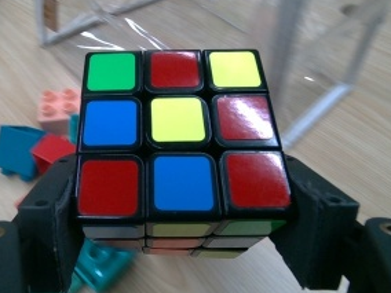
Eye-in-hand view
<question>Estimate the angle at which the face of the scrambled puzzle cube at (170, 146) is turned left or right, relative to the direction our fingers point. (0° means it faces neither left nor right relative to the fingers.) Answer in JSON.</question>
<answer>{"direction": "left", "degrees": 2}</answer>
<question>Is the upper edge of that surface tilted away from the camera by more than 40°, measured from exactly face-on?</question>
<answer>No.</answer>
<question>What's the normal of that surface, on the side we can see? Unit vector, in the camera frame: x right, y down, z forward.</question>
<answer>x=0.13, y=-0.45, z=-0.88</answer>
